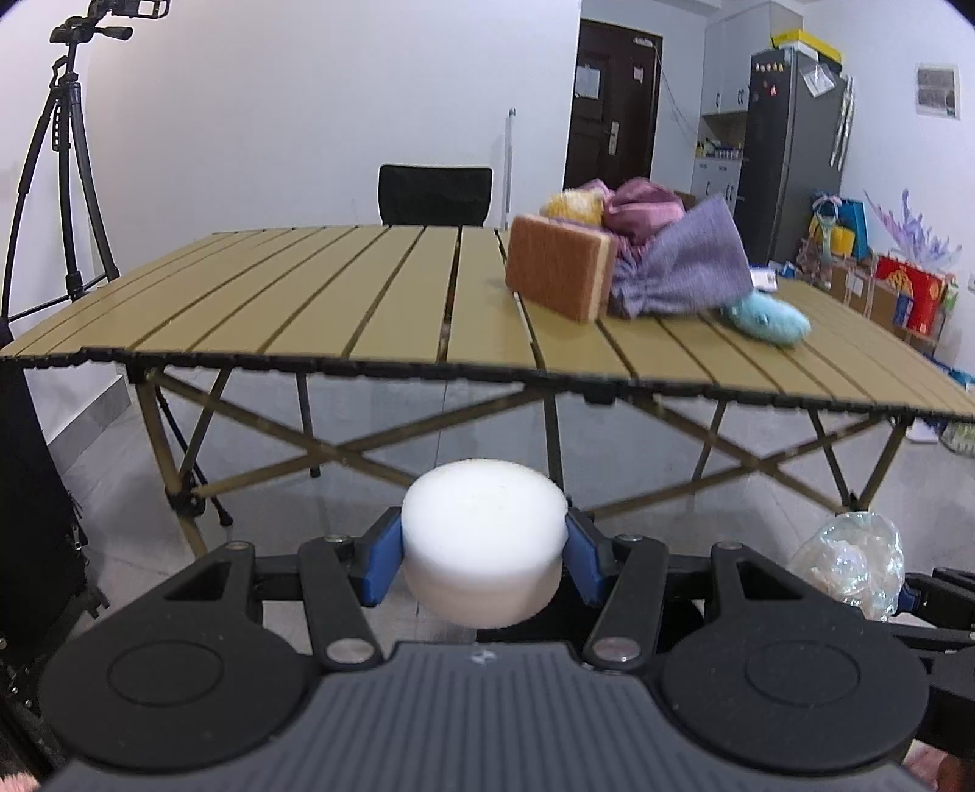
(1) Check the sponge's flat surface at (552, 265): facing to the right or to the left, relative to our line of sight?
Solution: to the left
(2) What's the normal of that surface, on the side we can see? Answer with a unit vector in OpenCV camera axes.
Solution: [-0.78, 0.22, -0.59]
